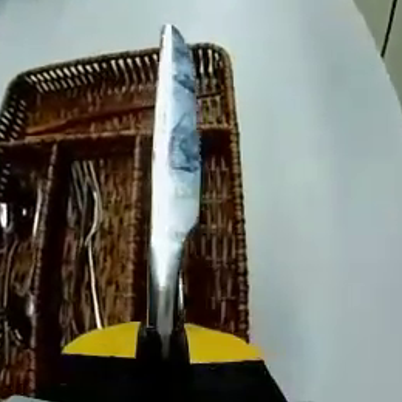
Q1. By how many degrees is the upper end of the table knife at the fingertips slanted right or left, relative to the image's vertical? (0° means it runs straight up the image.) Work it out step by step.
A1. Ends: upper <182, 25>; lower <162, 354>
Result: right by 3°

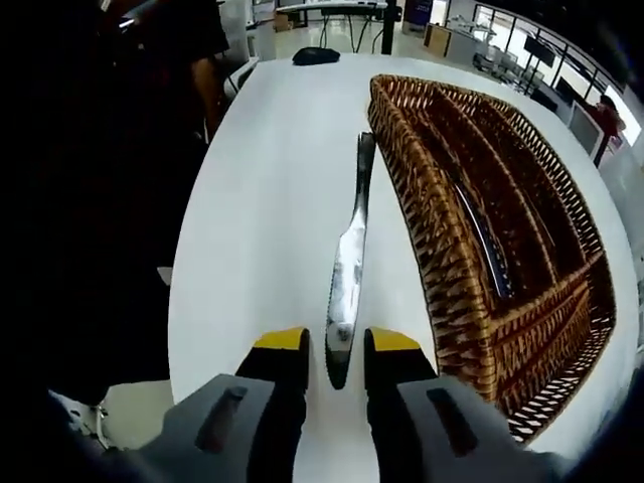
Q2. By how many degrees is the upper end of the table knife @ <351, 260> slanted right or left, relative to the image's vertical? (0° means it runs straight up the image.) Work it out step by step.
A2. Ends: upper <367, 131>; lower <329, 388>
Result: right by 8°

